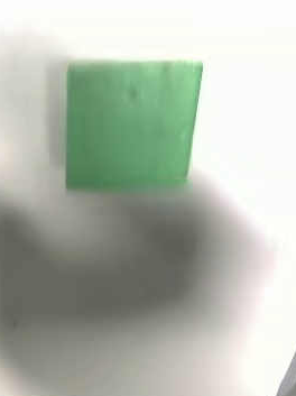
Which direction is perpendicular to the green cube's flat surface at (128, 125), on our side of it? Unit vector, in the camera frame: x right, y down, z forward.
x=0.13, y=0.35, z=-0.93

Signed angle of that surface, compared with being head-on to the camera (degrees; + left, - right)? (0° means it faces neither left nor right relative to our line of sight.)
-5

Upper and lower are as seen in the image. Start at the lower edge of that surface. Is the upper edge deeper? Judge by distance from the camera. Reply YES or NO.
NO

